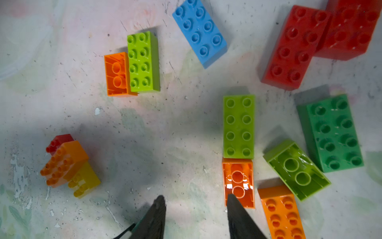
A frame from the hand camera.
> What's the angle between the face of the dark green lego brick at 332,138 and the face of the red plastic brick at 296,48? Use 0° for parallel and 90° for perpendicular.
2 deg
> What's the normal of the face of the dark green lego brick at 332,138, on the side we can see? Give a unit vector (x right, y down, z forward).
(-0.29, 0.04, -0.96)
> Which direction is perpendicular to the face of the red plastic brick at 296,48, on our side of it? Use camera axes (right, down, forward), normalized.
(-0.33, 0.03, -0.94)
